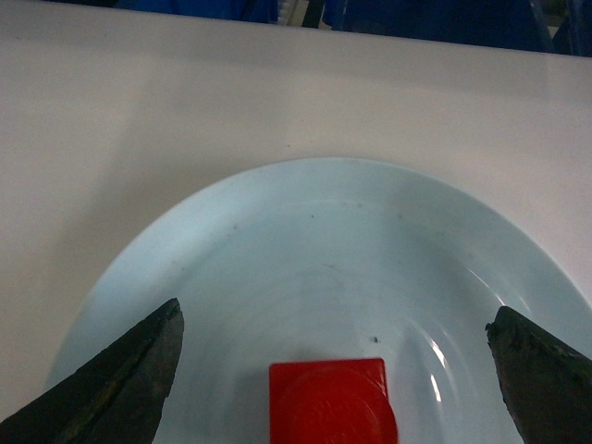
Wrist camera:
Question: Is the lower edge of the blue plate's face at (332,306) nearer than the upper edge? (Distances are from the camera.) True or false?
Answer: true

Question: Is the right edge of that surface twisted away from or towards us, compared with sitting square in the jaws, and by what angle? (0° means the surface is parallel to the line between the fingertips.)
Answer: away by 1°

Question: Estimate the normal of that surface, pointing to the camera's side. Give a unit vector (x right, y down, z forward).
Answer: (-0.01, -0.38, -0.93)

